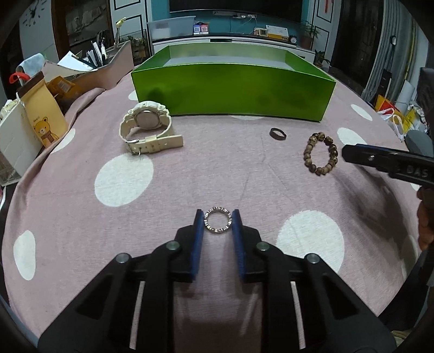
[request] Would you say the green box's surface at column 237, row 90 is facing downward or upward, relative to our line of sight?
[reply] down
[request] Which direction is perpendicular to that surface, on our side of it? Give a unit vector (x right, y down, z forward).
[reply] x=0.02, y=0.82, z=-0.58
